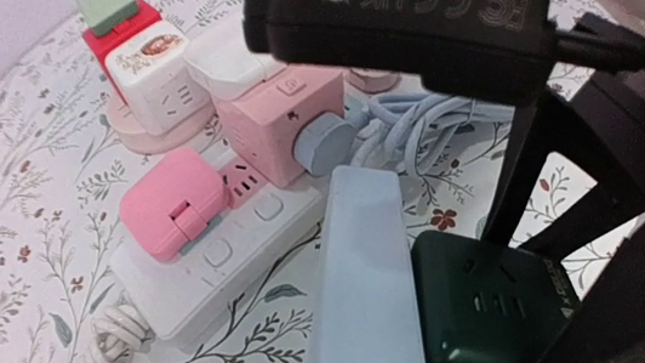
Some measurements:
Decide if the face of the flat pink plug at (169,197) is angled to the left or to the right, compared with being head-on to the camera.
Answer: to the left
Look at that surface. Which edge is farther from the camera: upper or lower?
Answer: the upper edge
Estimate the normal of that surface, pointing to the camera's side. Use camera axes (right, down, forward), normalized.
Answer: (-0.09, -0.52, -0.85)
